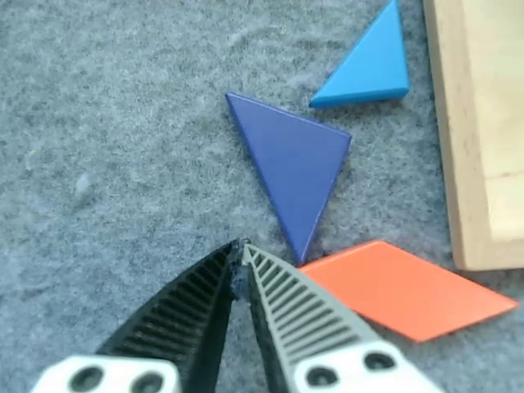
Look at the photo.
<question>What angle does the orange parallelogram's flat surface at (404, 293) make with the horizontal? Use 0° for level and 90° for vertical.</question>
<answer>2 deg</answer>
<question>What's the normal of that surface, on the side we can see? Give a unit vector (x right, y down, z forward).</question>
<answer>x=-0.10, y=-0.10, z=-0.99</answer>
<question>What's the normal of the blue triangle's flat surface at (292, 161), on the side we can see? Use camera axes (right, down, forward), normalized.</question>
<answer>x=-0.10, y=-0.06, z=-0.99</answer>
